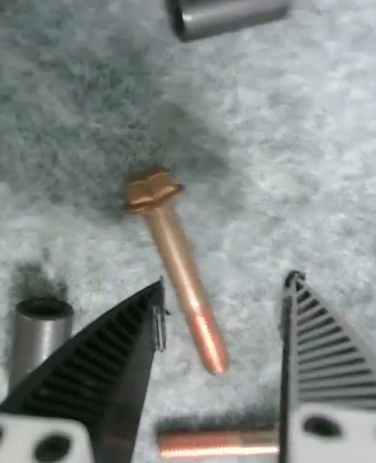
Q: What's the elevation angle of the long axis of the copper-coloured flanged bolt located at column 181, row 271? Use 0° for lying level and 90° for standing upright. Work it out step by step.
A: Ends: upper column 142, row 173; lower column 221, row 373
Axis, lower to upper (right, down, forward): (-0.34, -0.90, -0.28)
Up: (0.21, 0.13, -0.97)
Result: 5°
